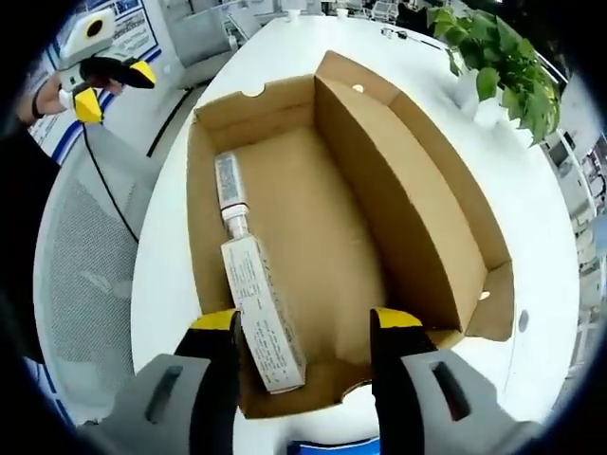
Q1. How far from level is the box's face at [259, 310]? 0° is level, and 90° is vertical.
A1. 4°

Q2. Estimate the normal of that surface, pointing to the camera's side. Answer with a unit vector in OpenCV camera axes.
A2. x=0.00, y=-0.38, z=-0.93

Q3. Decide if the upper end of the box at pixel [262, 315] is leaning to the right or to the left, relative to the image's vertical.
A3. left

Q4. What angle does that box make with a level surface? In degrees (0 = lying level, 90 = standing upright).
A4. 2°

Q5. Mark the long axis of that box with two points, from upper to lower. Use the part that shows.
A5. [239, 238] and [293, 389]

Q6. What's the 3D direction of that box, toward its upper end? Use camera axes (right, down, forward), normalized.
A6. x=-0.34, y=-0.88, z=0.33

